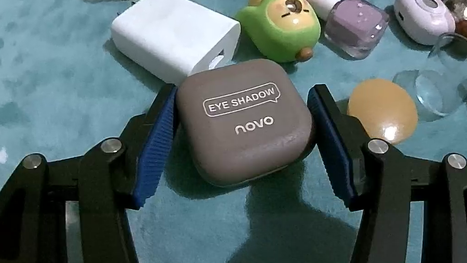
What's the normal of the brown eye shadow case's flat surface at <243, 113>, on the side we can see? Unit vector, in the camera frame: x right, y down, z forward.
[0.02, -0.36, -0.93]
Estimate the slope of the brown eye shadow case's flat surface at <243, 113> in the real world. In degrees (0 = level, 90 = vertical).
5 degrees
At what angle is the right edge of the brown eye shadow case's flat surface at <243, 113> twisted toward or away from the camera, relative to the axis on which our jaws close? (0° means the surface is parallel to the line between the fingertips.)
2 degrees away
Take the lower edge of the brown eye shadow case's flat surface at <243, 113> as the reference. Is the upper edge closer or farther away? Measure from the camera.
Farther away
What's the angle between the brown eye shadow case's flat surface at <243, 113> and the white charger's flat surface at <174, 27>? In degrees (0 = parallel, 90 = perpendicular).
5 degrees
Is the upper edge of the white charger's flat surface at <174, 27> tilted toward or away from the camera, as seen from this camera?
Away
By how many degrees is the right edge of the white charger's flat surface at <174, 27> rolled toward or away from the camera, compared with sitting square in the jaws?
2 degrees away
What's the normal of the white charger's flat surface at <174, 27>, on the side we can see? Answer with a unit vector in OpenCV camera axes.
[0.02, -0.44, -0.90]
